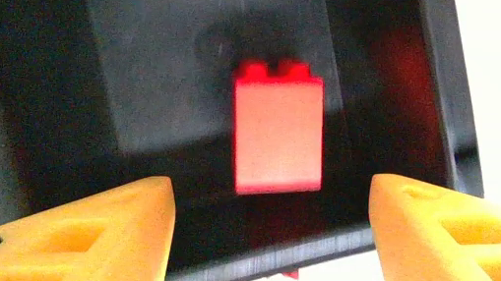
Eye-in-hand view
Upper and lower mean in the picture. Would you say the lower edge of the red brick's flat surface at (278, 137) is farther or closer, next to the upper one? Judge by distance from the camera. farther
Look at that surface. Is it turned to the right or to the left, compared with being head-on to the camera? right
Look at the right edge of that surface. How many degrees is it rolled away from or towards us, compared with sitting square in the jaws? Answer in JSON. {"direction": "away", "degrees": 7}
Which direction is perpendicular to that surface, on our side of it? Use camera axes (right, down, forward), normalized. x=0.08, y=0.31, z=-0.95
